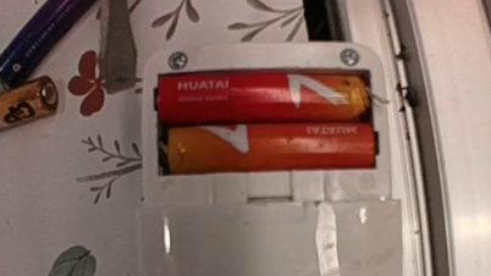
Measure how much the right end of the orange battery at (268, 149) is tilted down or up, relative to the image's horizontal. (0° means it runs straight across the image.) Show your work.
Ends: right (375, 146); left (162, 155)
Result: up by 2 degrees
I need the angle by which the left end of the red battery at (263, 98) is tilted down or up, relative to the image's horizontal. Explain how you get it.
Ends: left (156, 100); right (369, 102)
Result: 0 degrees
